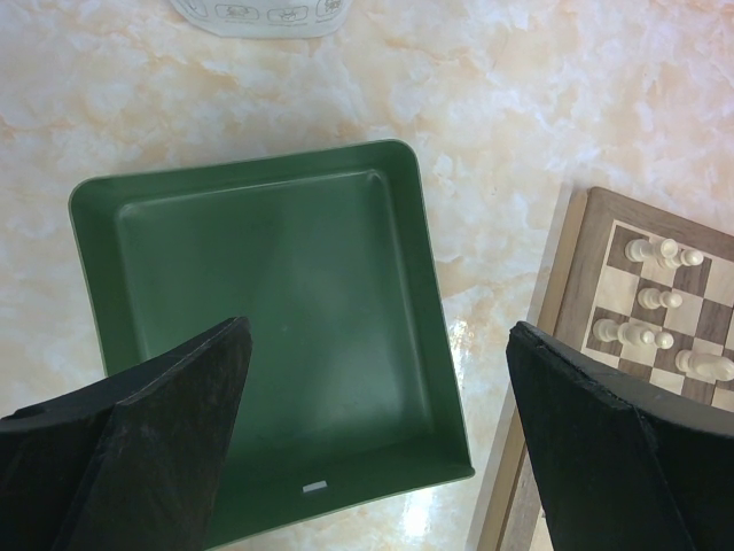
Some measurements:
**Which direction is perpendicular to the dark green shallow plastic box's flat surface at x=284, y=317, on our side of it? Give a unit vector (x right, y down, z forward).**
(0.20, -0.01, -0.98)

